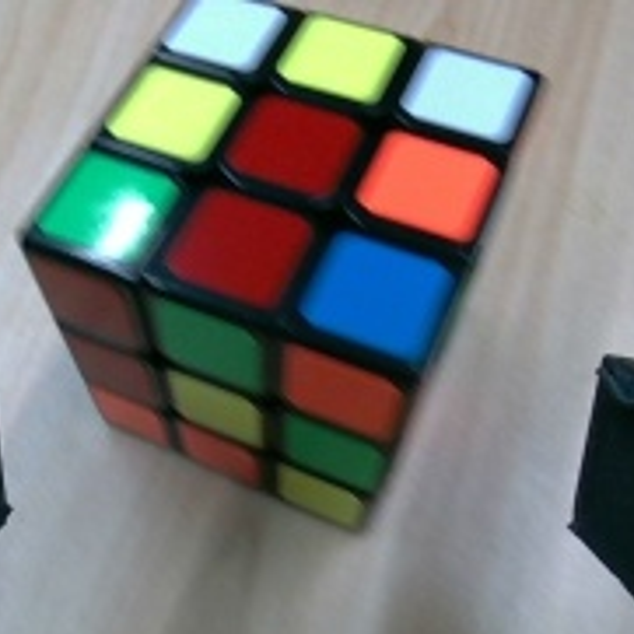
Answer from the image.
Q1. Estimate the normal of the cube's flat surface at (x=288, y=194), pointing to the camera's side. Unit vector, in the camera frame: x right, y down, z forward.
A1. [0.04, -0.54, -0.84]

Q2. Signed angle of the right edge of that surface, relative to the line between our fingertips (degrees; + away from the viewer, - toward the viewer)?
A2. -3

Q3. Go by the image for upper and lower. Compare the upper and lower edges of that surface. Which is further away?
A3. upper

